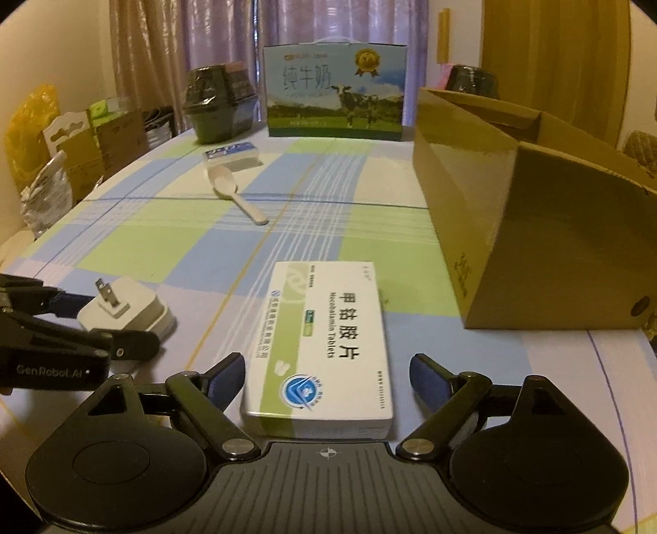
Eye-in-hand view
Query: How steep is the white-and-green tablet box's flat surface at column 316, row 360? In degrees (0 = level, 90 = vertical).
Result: 1°.
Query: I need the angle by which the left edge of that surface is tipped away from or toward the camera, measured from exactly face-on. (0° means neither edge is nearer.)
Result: Away by 4°.
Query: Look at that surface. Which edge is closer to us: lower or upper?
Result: Lower.
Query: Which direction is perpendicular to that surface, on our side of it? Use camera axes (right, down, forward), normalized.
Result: (-0.02, -0.80, -0.60)
